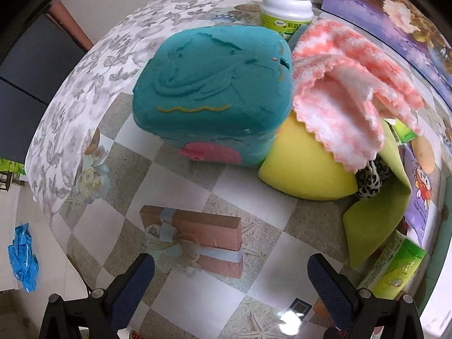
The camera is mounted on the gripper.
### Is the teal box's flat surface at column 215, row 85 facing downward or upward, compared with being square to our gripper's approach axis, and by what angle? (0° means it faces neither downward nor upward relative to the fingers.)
14° upward.

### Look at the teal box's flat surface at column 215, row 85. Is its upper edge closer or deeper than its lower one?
Deeper.

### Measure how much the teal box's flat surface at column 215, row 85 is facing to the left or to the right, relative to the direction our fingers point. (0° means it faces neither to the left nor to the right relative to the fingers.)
5° to the left.

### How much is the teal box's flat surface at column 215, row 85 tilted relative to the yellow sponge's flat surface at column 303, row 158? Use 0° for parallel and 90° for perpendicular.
8°.

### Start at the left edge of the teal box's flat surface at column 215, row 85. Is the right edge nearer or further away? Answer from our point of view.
Nearer.

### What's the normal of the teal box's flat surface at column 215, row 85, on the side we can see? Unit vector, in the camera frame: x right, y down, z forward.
x=-0.10, y=-0.15, z=-0.98

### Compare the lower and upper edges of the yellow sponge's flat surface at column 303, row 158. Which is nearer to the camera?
The lower edge.

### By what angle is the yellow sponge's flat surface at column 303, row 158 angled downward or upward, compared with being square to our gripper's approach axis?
20° upward.

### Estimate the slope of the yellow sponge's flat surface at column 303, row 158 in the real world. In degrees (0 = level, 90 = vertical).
4°.

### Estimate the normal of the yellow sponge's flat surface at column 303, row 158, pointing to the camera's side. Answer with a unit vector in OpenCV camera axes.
x=-0.18, y=-0.25, z=-0.95

